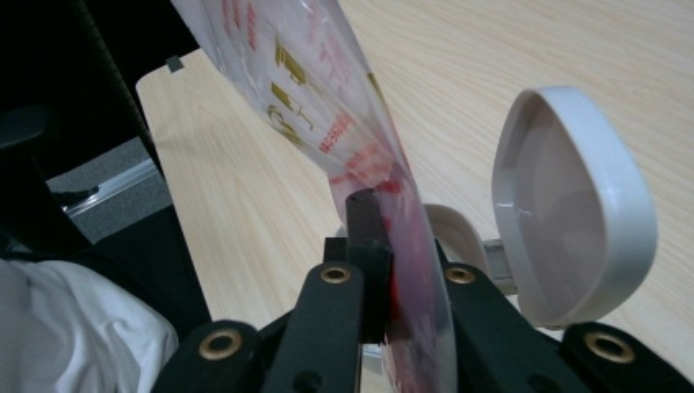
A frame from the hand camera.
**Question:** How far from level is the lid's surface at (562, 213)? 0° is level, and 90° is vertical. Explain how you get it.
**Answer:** Normal (right, down, forward): (-0.99, 0.08, 0.11)
Up: (-0.19, -0.58, -0.79)
Result: 87 degrees

